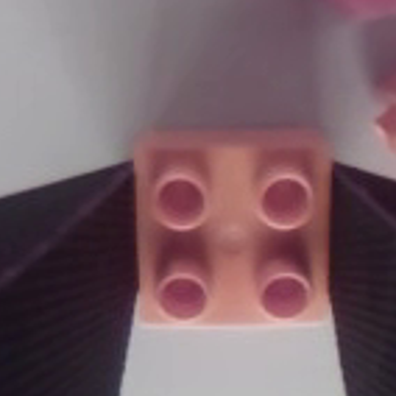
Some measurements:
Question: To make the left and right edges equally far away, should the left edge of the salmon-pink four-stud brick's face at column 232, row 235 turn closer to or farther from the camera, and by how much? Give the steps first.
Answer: Normal (right, down, forward): [-0.05, 0.26, -0.96]
Result: 0°

